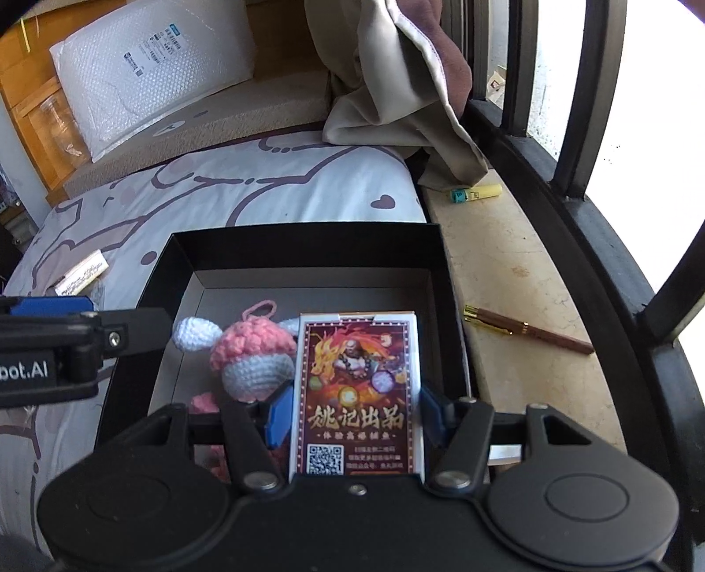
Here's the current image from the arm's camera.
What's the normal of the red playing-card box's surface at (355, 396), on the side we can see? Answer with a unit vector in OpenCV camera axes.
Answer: [-0.07, -0.56, -0.83]
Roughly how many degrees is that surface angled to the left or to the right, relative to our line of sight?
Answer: left by 4°
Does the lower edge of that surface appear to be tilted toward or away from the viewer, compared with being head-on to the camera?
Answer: toward
